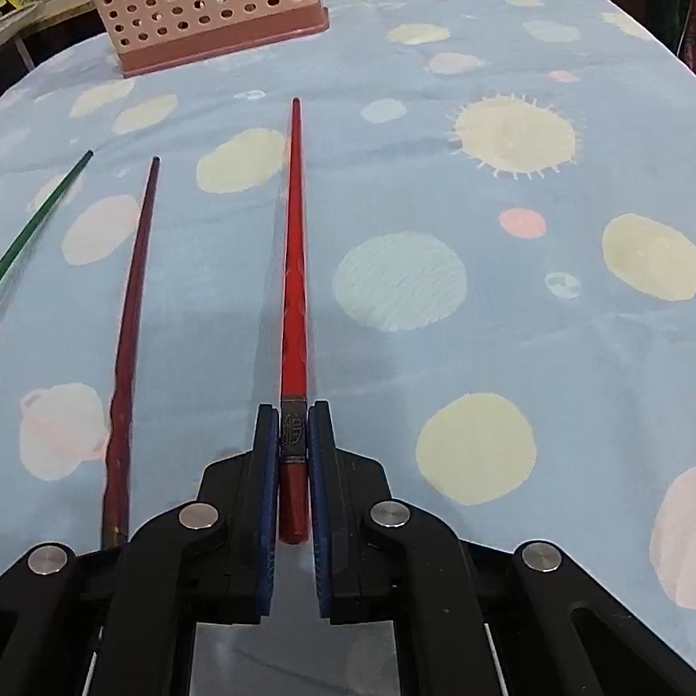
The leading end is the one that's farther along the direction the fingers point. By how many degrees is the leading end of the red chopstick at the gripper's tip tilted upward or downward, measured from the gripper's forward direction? Up by 28°
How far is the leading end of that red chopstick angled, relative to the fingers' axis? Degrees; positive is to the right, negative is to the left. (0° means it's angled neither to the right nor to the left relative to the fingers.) 0
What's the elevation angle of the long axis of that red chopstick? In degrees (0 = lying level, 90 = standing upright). 9°
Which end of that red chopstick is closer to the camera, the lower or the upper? Lower
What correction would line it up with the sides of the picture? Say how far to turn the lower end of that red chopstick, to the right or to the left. 0°
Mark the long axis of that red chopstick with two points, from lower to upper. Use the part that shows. column 293, row 544 and column 295, row 98
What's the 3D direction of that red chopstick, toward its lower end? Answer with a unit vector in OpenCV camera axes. [0.07, 0.75, -0.66]
